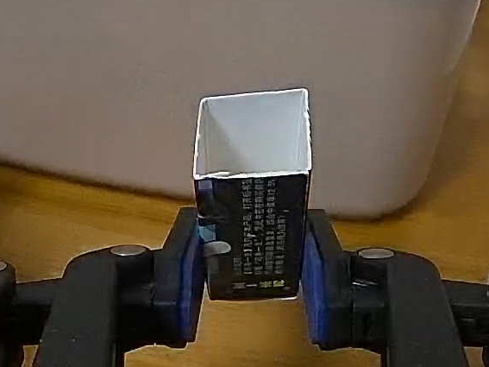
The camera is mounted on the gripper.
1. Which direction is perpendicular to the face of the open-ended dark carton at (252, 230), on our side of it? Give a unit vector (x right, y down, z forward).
[0.02, 0.62, -0.78]
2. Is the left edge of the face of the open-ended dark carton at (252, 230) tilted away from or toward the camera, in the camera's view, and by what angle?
2° toward
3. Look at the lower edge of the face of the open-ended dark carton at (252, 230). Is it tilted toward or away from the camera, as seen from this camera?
away
